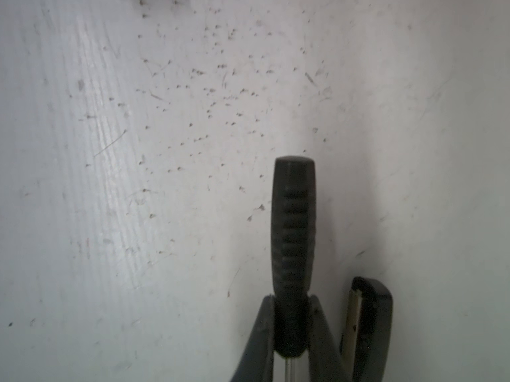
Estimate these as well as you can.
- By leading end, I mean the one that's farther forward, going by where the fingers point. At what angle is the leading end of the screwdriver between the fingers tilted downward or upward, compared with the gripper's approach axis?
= upward by 74°
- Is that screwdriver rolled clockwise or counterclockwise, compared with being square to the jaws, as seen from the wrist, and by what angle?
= clockwise by 1°
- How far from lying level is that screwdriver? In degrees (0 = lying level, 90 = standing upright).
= 10°
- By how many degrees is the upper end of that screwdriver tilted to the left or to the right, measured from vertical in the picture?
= to the right by 2°
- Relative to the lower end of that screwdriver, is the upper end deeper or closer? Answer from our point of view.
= closer
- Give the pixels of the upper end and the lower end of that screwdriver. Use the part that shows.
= [295, 156] and [289, 381]
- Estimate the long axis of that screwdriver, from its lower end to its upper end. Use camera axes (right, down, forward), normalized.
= (-0.01, -0.97, -0.24)
